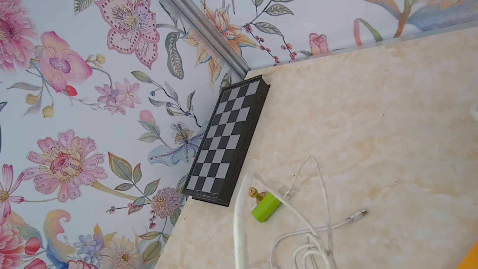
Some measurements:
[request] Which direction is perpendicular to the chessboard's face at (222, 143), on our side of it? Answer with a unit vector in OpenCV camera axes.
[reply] (-0.66, -0.52, -0.55)
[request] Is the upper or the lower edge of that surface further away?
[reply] Upper
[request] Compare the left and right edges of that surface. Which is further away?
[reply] Left
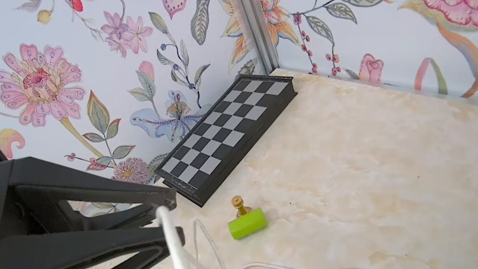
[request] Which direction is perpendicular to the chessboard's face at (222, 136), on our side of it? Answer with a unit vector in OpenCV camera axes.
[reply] (-0.39, -0.73, -0.56)
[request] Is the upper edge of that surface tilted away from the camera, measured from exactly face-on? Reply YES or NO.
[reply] YES
